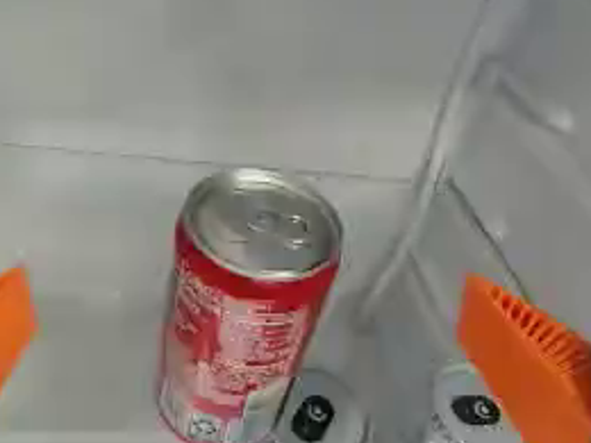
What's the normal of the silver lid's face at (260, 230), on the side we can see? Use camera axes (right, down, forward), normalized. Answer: x=0.19, y=-0.70, z=-0.68
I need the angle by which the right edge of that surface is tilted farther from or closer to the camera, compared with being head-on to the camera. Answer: Farther by 12°.
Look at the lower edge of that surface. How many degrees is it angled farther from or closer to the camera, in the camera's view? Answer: Closer by 44°.
